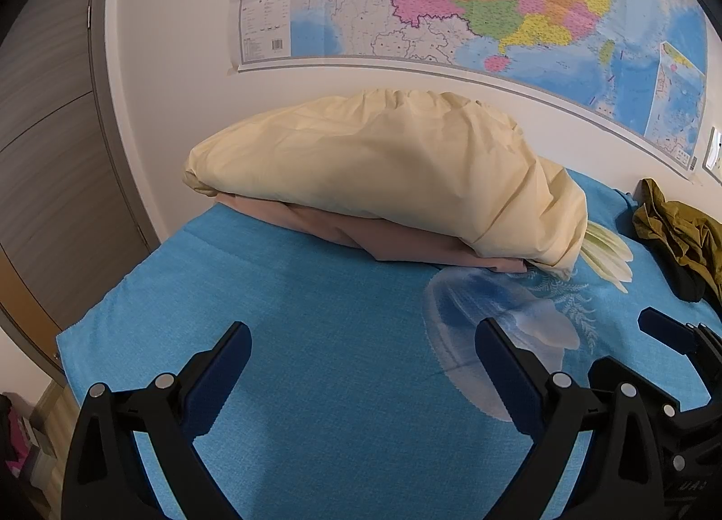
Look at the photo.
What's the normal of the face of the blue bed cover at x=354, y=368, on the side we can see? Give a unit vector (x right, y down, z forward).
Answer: (0.03, -0.71, -0.70)
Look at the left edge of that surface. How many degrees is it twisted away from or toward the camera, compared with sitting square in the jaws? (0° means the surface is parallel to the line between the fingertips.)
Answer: Toward by 1°
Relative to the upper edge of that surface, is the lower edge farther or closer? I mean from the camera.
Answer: Closer
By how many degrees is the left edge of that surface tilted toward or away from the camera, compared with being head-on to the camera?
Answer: Toward by 1°
